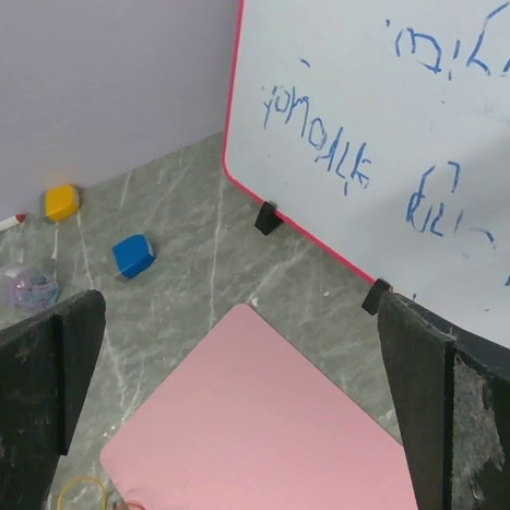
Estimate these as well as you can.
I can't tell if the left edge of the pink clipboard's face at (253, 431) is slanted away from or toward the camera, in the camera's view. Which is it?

away

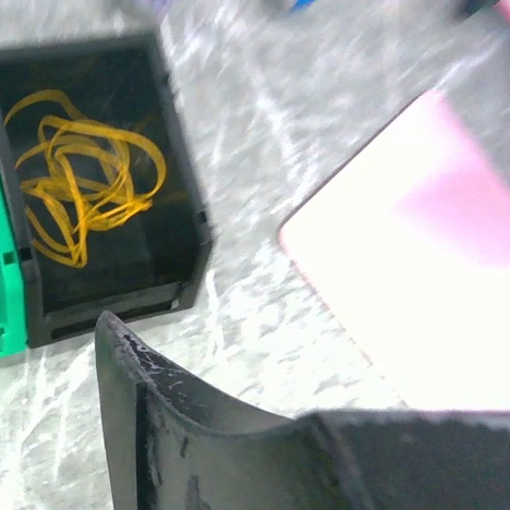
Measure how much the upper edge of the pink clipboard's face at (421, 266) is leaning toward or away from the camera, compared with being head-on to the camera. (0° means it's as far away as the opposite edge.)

away by 10 degrees

